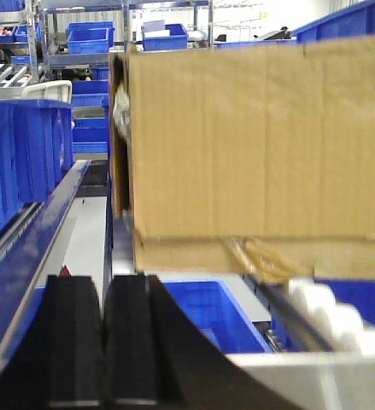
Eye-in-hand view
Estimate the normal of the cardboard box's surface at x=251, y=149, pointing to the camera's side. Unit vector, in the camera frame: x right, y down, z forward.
x=0.06, y=0.19, z=-0.98
